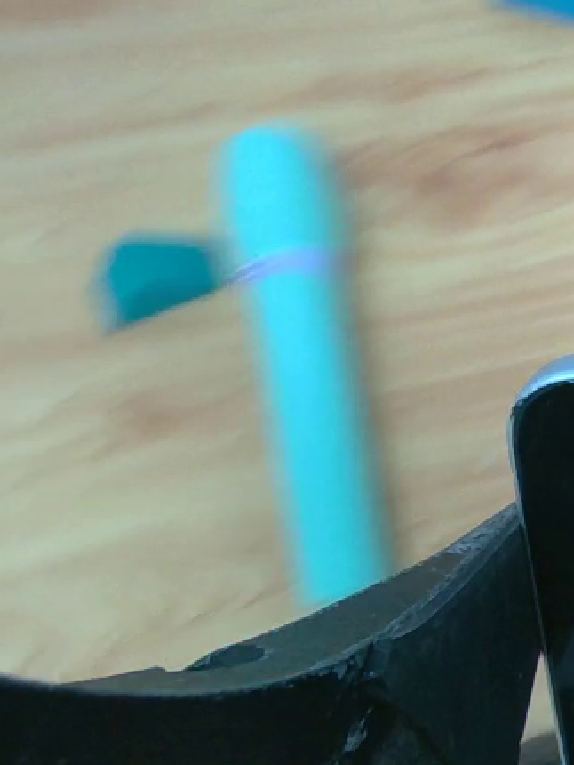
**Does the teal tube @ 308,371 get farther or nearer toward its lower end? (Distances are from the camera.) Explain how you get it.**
Ends: lower 350,598; upper 264,127
Axis, upper to lower (right, down, forward): x=0.13, y=0.94, z=-0.32
Result: Nearer

